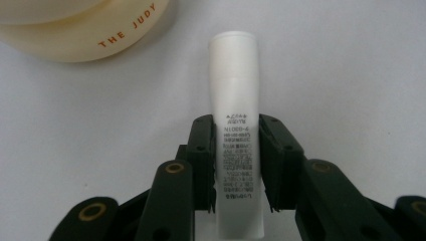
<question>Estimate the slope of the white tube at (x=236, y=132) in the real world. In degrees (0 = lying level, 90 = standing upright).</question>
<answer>2 degrees</answer>
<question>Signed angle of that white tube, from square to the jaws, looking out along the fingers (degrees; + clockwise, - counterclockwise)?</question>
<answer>-3</answer>
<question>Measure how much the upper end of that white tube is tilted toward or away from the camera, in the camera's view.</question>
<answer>4 degrees away from the camera</answer>
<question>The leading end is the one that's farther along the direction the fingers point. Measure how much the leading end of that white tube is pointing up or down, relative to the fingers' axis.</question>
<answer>66 degrees up</answer>
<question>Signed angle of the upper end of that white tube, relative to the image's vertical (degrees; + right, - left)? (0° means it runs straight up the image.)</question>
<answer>-4</answer>
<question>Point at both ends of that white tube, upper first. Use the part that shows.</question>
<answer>(x=229, y=32) and (x=243, y=238)</answer>
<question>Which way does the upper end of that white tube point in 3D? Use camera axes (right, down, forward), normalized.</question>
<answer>(-0.05, -0.99, 0.12)</answer>
